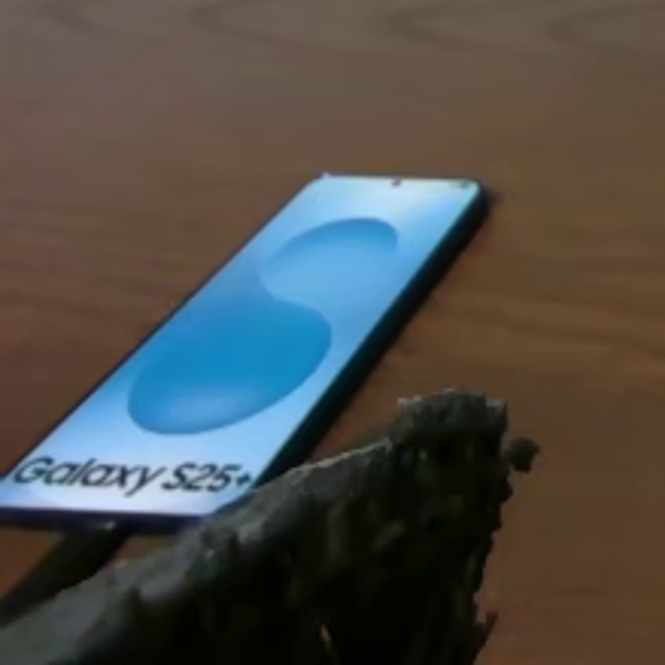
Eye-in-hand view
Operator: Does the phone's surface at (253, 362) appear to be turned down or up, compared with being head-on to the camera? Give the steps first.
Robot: Normal (right, down, forward): x=-0.32, y=-0.73, z=-0.60
Result: Up
